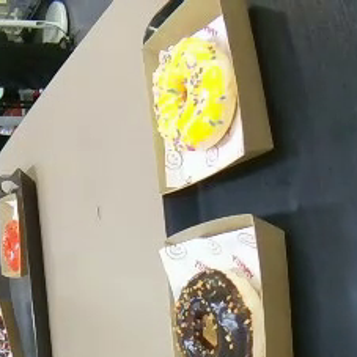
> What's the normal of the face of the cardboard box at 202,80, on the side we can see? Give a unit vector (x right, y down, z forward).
x=-0.83, y=-0.09, z=-0.55
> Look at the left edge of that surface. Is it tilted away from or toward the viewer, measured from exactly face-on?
away
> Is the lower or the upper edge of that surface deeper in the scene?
upper
